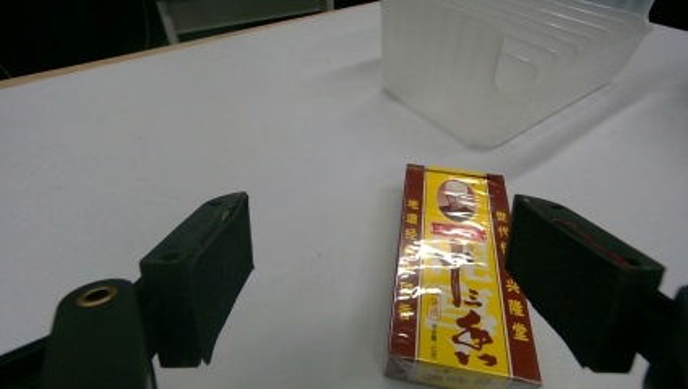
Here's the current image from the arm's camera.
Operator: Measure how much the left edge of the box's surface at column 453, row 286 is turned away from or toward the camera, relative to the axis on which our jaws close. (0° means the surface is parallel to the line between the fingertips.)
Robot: Toward by 1 degree.
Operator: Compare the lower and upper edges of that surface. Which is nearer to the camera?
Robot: Lower.
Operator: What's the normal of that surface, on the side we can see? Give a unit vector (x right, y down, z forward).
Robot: [0.01, -0.74, -0.68]
